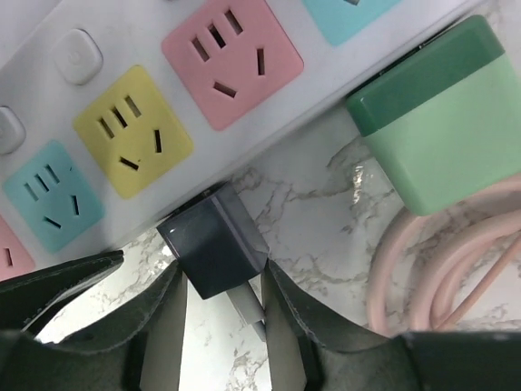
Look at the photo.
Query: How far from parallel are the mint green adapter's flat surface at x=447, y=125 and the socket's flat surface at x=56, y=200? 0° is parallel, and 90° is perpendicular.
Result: 2°
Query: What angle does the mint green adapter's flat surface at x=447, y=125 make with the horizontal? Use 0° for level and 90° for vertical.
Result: 2°
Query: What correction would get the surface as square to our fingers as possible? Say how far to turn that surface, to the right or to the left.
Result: Turn it to the right by 14°
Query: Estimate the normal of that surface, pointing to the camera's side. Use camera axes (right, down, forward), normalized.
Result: (-0.11, 0.17, -0.98)
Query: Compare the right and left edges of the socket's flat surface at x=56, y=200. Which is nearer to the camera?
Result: The right edge
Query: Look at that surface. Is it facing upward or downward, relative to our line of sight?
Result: Downward
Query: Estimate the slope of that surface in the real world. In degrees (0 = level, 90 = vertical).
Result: 0°
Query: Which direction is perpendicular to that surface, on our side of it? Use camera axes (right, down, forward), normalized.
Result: (-0.13, 0.18, -0.97)
